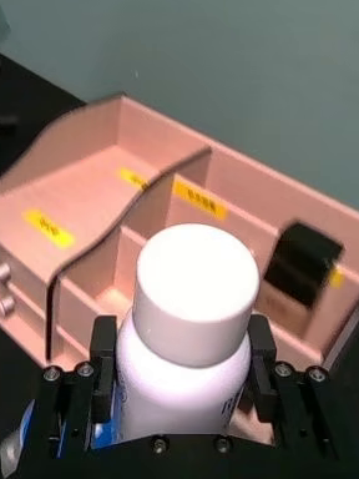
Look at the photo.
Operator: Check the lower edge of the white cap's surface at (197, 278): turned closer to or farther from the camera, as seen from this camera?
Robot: Closer.
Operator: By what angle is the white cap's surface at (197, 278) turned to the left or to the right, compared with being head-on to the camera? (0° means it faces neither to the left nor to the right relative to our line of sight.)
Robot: Right by 7 degrees.
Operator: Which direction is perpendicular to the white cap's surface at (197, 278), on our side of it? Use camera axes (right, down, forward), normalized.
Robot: x=0.07, y=-0.68, z=-0.73
